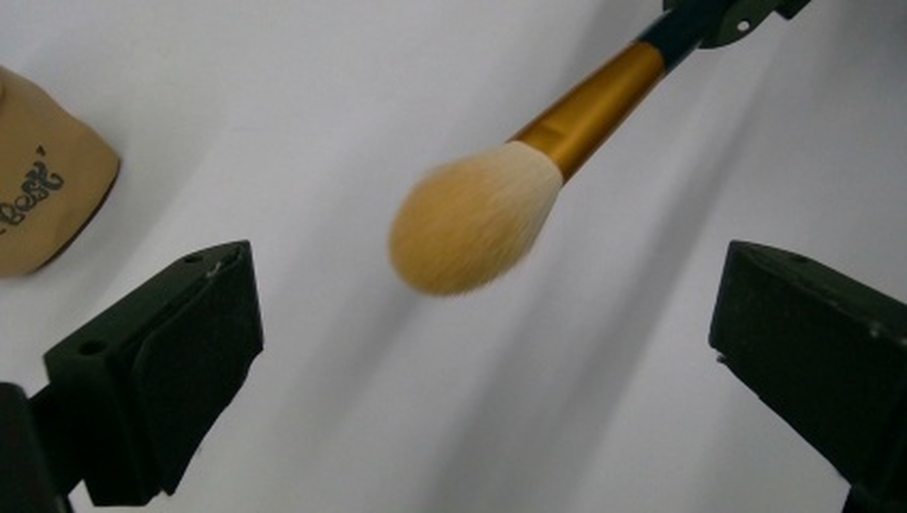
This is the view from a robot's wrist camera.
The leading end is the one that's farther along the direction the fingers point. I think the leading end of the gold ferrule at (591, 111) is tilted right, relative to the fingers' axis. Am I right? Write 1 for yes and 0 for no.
1
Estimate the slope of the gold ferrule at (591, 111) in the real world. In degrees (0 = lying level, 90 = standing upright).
6°
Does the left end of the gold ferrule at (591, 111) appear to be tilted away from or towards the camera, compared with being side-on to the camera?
towards the camera
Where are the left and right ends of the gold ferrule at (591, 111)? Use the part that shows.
(535, 165) and (656, 50)
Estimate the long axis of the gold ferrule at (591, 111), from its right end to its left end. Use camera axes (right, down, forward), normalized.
[-0.70, 0.67, -0.24]
